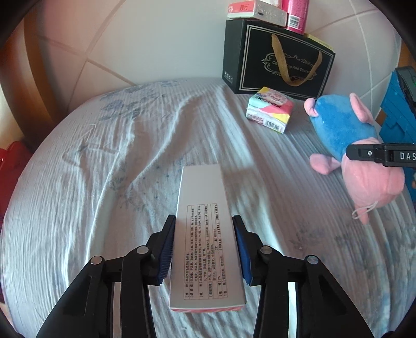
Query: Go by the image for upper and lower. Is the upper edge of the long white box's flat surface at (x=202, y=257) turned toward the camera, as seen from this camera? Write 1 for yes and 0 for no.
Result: 0
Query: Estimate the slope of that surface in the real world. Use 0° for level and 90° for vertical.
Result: 22°.
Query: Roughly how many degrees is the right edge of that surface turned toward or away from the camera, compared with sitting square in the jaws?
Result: 2° toward the camera.
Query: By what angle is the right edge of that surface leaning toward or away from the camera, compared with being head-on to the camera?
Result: 2° toward the camera.
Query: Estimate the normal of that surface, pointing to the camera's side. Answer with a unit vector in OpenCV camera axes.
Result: (-0.02, -0.87, -0.50)
